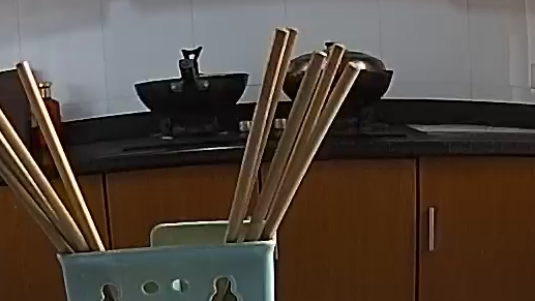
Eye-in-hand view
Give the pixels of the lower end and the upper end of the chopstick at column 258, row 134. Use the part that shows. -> column 231, row 242 and column 287, row 26
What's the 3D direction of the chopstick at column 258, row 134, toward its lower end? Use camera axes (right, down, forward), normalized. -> [-0.23, 0.90, 0.36]
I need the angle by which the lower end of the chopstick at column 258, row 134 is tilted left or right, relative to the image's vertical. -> Left by 14 degrees
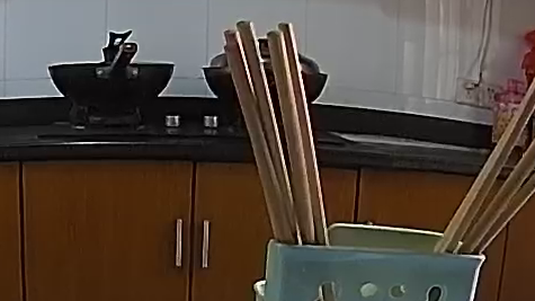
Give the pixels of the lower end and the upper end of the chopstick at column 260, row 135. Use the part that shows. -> column 290, row 244 and column 227, row 28
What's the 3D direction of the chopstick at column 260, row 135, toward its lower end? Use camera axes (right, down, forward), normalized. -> [0.23, 0.84, 0.49]
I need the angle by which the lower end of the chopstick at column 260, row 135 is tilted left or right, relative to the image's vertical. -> Right by 16 degrees
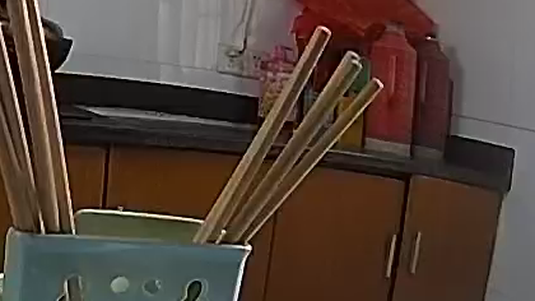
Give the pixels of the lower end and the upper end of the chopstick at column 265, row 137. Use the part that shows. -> column 201, row 247 and column 325, row 27
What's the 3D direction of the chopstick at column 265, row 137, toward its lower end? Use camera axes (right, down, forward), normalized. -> [-0.51, 0.85, 0.13]
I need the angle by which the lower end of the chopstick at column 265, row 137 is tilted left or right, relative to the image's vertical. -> Left by 29 degrees
